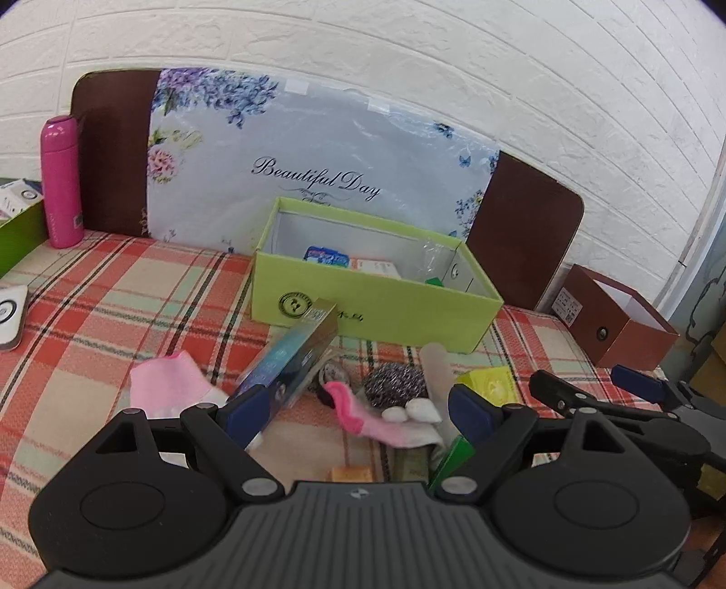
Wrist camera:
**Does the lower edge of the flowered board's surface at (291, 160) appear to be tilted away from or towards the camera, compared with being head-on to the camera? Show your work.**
Normal (right, down, forward): [0.11, 0.55, -0.83]
Result: away

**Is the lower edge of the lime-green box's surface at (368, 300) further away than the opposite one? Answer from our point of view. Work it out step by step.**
Normal (right, down, forward): [0.08, 0.60, -0.79]
Result: yes

